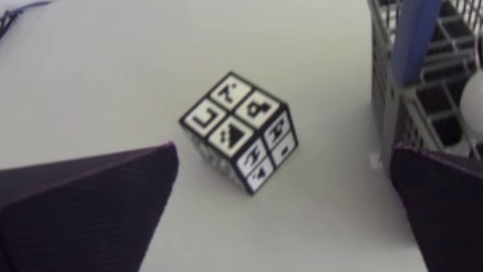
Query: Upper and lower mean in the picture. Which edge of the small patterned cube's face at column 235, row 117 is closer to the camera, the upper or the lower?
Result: Lower
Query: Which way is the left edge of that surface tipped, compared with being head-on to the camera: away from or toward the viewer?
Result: Away
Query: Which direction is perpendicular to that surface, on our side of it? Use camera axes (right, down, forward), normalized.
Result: [-0.25, -0.51, -0.82]
